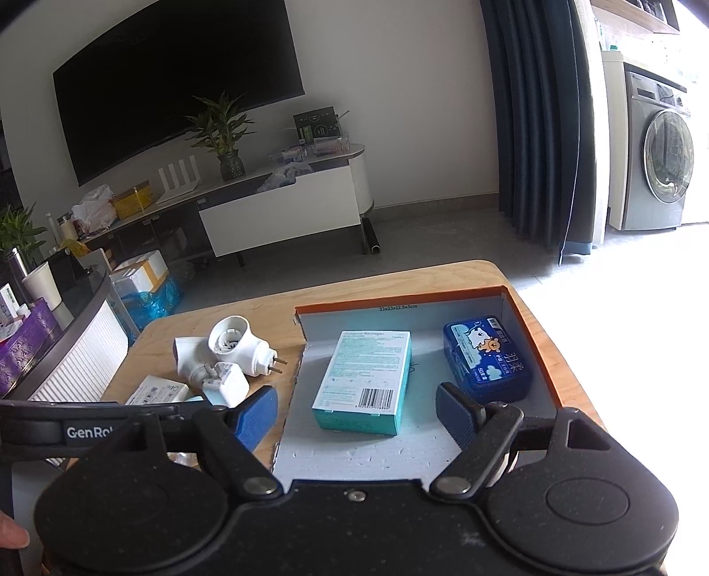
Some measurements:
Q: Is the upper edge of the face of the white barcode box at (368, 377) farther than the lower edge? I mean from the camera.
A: yep
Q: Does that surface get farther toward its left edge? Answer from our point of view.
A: yep
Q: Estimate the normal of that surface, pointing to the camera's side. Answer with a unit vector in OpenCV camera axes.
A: [-0.18, -0.83, -0.53]
